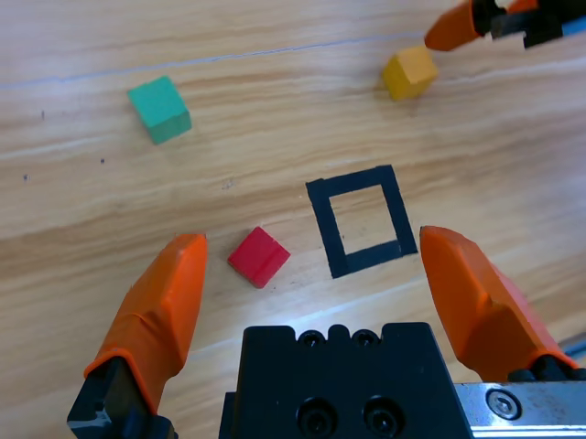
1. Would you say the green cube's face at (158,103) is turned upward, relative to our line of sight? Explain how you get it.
Normal (right, down, forward): [0.19, -0.21, -0.96]
Result: yes
